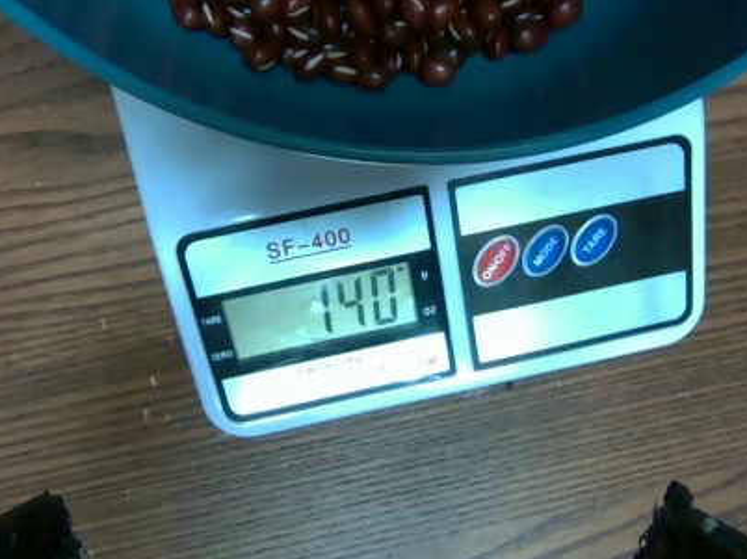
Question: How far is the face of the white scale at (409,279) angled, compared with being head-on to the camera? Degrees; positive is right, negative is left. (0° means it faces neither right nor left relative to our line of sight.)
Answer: 9

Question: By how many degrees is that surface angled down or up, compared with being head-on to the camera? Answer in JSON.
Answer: {"direction": "down", "degrees": 14}

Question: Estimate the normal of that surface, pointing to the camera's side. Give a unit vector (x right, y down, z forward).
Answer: (0.10, 0.24, -0.97)

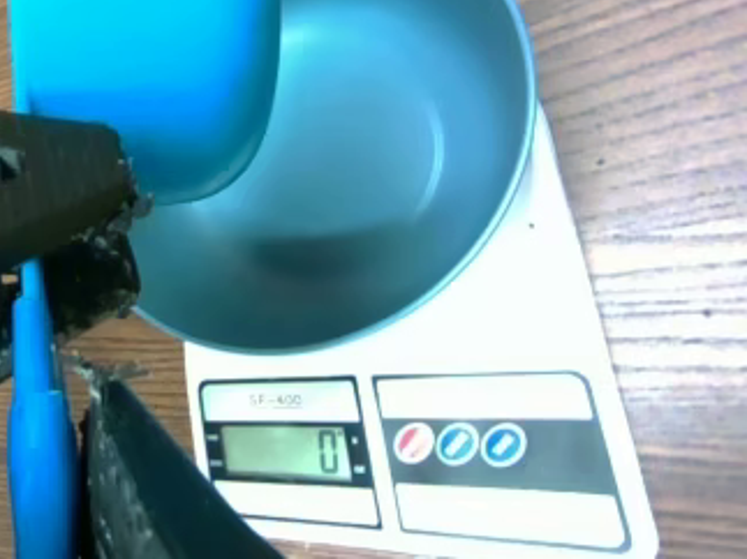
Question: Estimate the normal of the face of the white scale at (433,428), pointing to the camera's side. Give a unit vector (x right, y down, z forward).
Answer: (-0.24, -0.03, -0.97)

